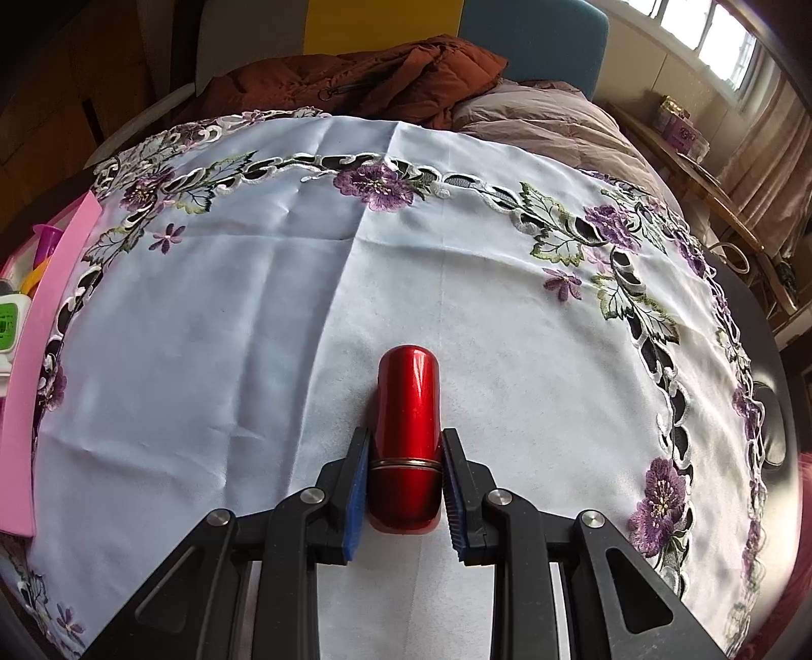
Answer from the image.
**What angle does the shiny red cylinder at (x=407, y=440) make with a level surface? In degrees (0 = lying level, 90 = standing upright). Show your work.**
Ends: upper (x=408, y=345); lower (x=405, y=533)
Axis, lower to upper (right, down, forward): x=0.02, y=-0.86, z=0.51
Up: x=0.12, y=-0.50, z=-0.86
Result: 0 deg

